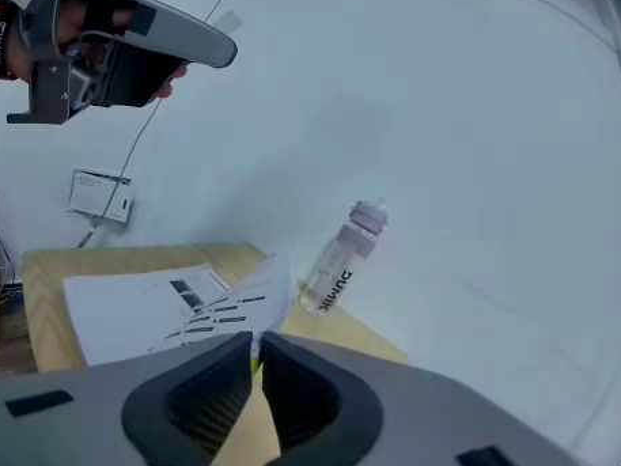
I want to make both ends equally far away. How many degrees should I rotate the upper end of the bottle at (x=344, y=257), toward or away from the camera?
turn it 9° away from the camera
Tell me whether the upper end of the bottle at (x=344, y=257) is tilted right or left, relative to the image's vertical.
right
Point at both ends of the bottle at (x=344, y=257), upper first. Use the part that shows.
(x=377, y=199) and (x=307, y=311)
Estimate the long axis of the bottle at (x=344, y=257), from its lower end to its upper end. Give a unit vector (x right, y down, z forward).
x=0.49, y=-0.86, z=-0.12
